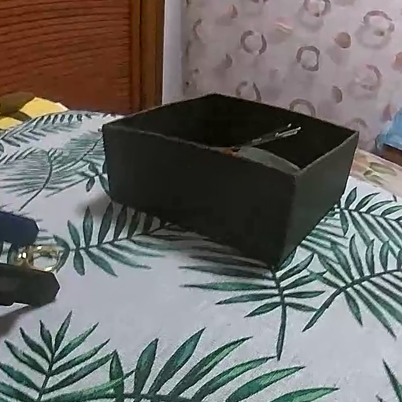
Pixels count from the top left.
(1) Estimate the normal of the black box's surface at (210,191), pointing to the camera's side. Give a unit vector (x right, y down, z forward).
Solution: (-0.57, 0.38, -0.73)
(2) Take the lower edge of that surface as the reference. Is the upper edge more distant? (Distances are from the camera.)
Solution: No.
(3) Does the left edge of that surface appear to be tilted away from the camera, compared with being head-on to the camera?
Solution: Yes.
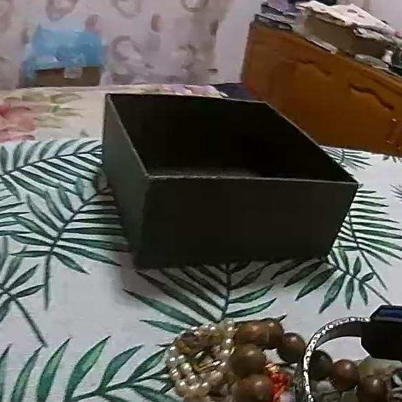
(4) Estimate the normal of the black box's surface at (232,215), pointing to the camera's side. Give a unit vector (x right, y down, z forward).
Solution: (0.31, 0.56, -0.77)
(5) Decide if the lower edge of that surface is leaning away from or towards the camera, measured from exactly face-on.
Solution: Away.
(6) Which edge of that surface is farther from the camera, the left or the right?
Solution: Right.
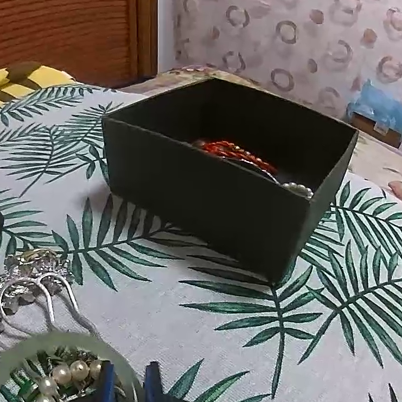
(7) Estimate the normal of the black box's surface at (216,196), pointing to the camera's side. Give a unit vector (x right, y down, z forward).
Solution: (-0.56, 0.46, -0.69)
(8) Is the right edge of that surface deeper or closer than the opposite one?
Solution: Closer.
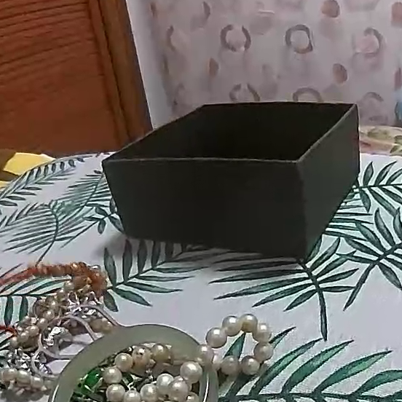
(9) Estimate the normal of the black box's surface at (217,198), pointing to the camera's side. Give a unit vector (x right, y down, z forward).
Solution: (-0.49, 0.46, -0.74)
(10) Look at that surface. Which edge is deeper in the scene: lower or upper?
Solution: Lower.
